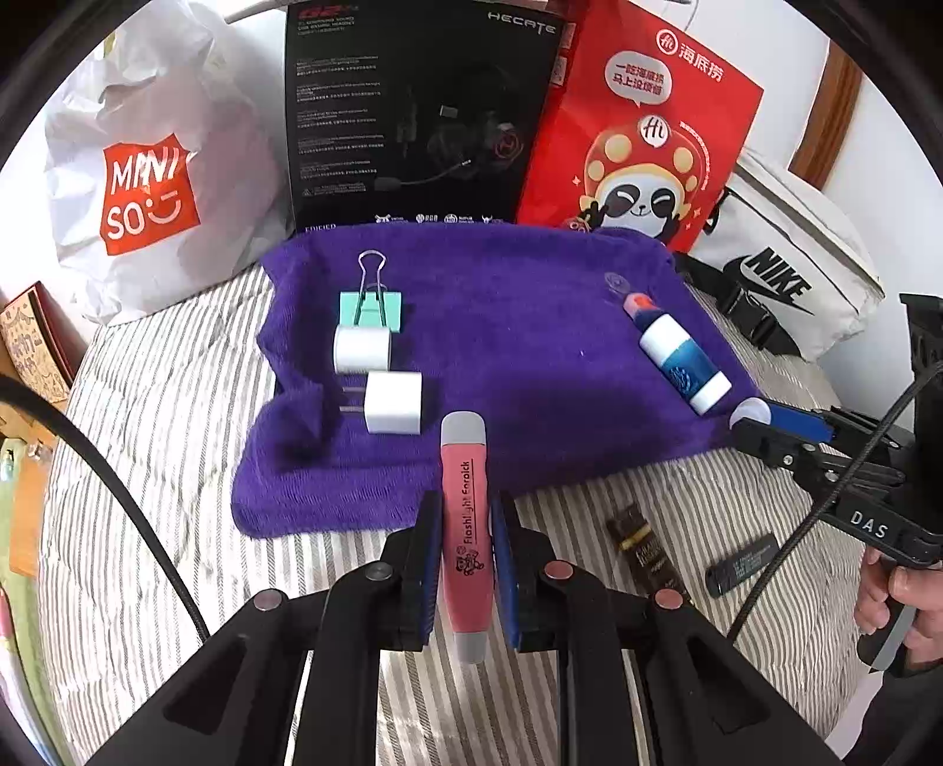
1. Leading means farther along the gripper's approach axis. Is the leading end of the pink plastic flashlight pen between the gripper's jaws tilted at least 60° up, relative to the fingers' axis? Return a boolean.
False
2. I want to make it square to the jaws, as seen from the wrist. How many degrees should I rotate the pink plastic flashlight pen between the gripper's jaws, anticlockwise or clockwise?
Turn it clockwise by 2°
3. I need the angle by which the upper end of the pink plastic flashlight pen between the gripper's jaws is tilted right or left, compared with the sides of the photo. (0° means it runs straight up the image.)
Left by 2°
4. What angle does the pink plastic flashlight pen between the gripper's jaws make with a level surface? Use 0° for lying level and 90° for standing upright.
8°
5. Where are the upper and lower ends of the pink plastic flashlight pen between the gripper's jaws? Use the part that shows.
<463, 411> and <470, 662>
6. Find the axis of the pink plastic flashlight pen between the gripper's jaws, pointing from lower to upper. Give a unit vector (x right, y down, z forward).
(-0.03, -0.88, 0.47)
